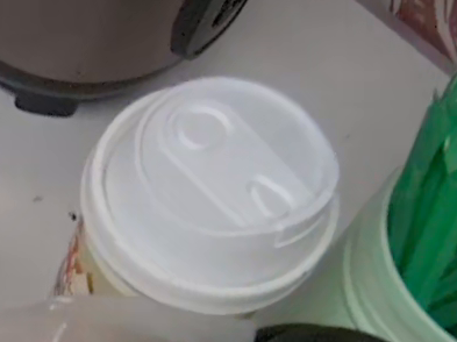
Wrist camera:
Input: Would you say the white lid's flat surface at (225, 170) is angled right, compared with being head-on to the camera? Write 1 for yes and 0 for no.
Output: 1
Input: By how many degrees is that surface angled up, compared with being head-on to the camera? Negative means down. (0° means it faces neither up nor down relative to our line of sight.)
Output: 45
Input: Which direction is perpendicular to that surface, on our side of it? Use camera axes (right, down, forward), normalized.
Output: (0.37, -0.66, -0.66)
